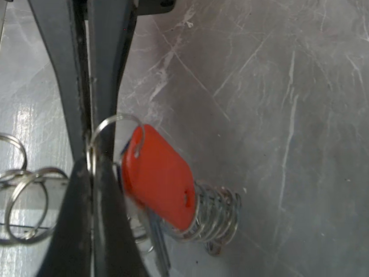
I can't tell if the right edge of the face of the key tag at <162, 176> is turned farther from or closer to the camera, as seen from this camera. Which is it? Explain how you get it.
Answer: Normal (right, down, forward): x=0.90, y=0.04, z=-0.43
Result: Farther
